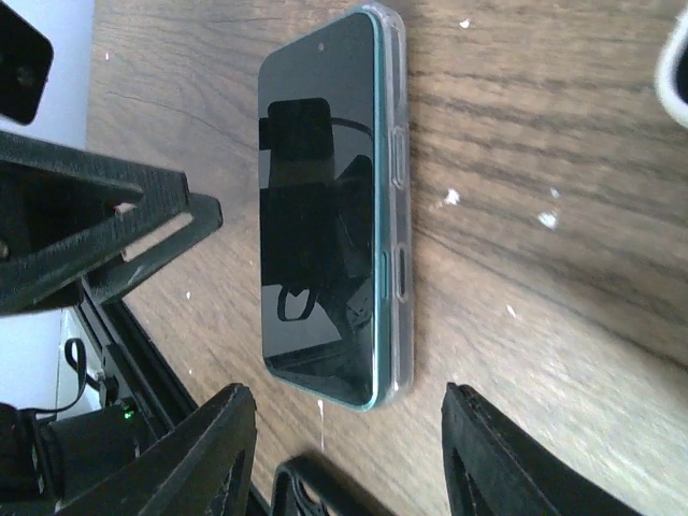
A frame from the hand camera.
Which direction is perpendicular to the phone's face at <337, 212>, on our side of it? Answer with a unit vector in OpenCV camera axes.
x=-0.71, y=0.04, z=-0.70
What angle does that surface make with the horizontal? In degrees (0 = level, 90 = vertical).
1°
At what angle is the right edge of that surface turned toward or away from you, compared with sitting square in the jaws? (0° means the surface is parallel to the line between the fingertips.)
45° toward
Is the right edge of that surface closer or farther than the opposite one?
closer
